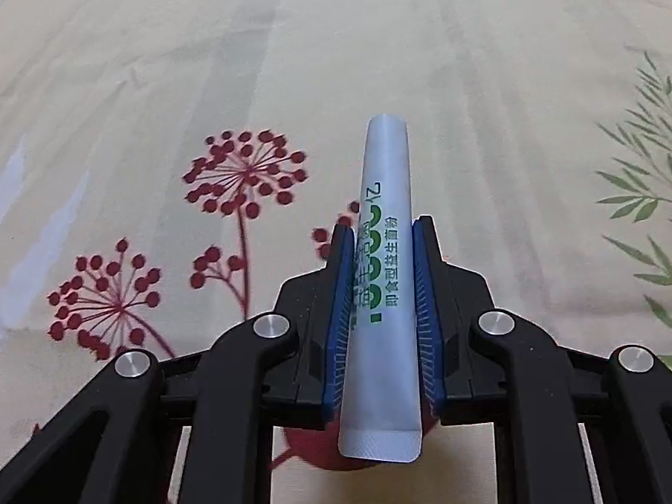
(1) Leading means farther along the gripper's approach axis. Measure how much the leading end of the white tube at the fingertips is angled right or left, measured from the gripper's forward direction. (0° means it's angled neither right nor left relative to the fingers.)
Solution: 2° right
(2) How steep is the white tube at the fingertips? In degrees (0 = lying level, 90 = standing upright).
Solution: 5°
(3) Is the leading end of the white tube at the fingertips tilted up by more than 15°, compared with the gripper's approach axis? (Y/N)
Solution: Y
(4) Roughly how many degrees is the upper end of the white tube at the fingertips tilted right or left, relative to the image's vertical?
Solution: 1° right
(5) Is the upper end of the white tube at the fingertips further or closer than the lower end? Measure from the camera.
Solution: Further
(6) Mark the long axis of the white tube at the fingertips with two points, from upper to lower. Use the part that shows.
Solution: [387, 114] and [380, 461]
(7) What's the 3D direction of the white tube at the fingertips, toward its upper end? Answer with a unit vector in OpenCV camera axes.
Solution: (0.08, -0.89, 0.45)
